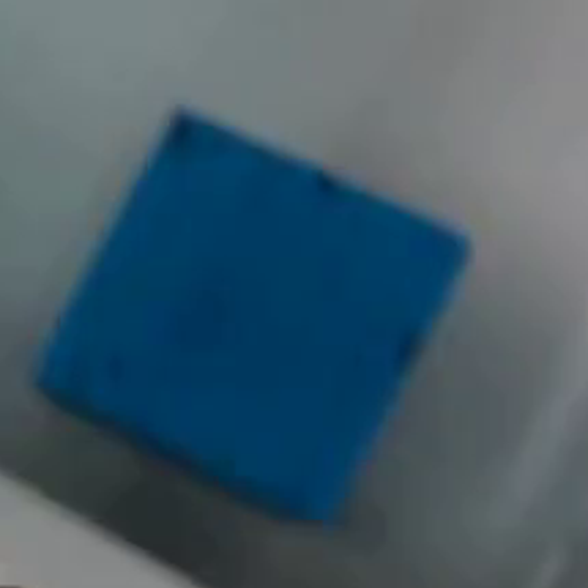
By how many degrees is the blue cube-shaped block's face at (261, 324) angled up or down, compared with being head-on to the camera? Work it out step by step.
Normal (right, down, forward): x=0.07, y=-0.24, z=-0.97
Result: 13 degrees up
